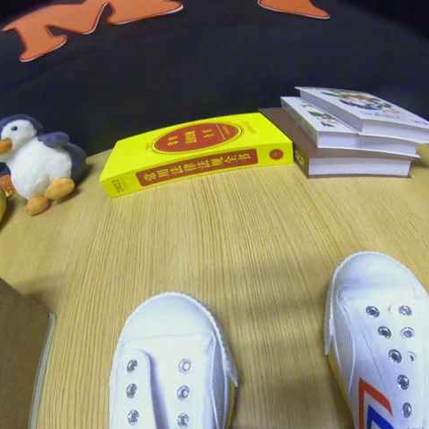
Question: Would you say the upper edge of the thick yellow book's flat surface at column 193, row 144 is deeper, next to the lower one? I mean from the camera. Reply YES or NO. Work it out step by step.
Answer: Normal (right, down, forward): (-0.18, -0.75, -0.64)
Result: YES

